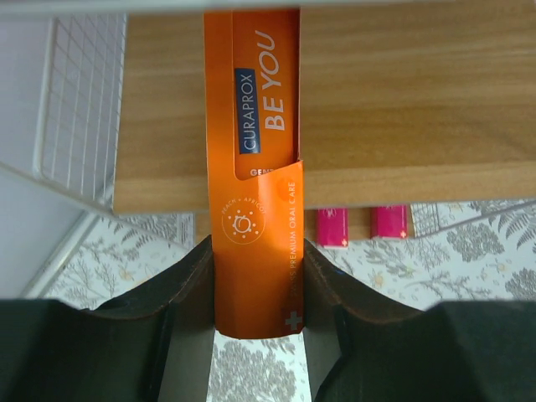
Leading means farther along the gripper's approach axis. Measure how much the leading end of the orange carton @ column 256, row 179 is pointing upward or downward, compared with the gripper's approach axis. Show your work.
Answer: Ends: upper column 253, row 9; lower column 258, row 338
Axis, lower to upper (right, down, forward): x=-0.01, y=-1.00, z=0.00
Fingers: x=-0.01, y=-0.76, z=0.65
Result: 40° up.
